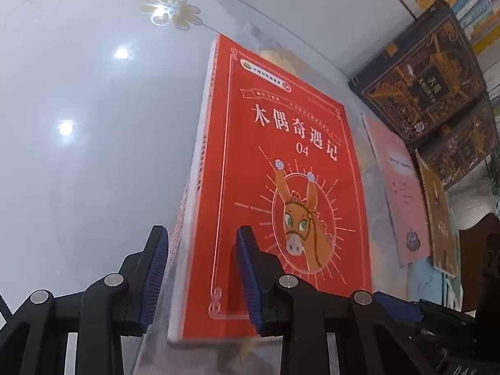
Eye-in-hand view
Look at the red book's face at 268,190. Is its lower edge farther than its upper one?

No.

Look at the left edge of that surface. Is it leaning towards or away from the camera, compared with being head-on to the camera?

Towards the camera.

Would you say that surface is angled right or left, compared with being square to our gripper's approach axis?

Right.

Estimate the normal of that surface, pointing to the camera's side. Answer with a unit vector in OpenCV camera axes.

(0.56, -0.32, -0.77)

